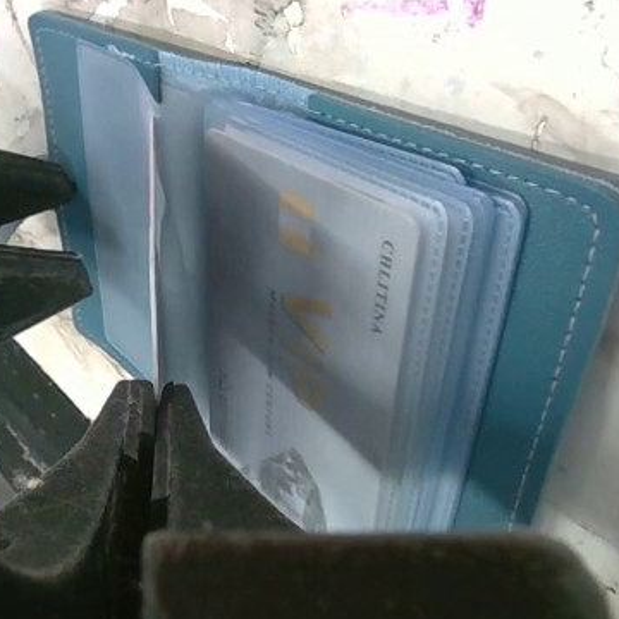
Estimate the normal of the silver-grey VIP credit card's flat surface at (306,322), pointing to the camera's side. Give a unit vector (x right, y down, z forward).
x=-0.72, y=0.36, z=-0.59
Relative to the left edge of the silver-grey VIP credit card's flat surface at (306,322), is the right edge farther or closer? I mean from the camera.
Closer
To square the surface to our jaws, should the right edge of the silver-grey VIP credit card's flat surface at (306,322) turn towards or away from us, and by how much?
Turn it away from us by 54 deg
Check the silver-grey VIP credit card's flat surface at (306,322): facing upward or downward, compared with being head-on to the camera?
Downward
